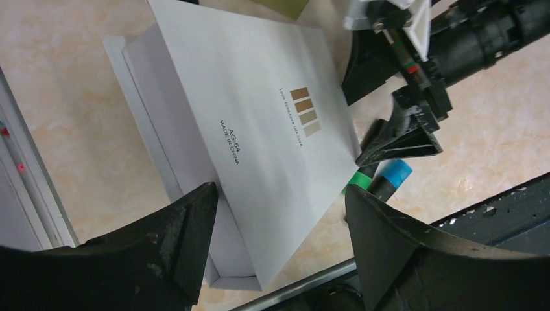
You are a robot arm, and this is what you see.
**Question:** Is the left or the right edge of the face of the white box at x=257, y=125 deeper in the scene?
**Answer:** The right edge.

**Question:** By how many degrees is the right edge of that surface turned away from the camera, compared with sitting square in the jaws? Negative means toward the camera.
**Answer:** 53

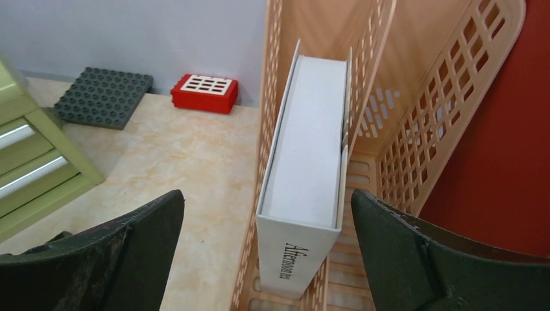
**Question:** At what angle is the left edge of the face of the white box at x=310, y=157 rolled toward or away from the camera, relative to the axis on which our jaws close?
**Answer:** 3° toward the camera.

